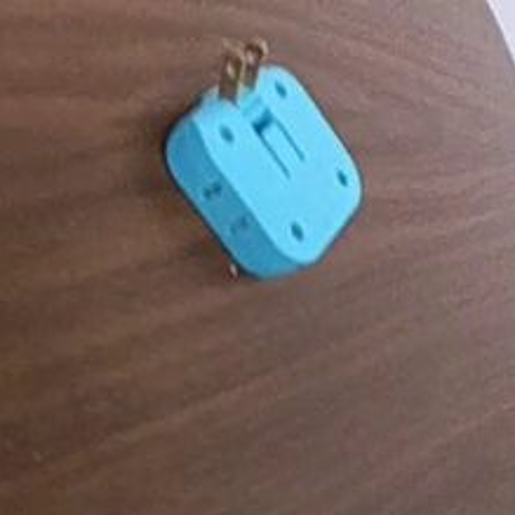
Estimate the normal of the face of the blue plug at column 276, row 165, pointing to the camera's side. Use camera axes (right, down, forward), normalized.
x=0.71, y=-0.34, z=-0.62

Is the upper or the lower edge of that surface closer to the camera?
The lower edge

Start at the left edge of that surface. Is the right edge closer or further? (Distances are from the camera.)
Further

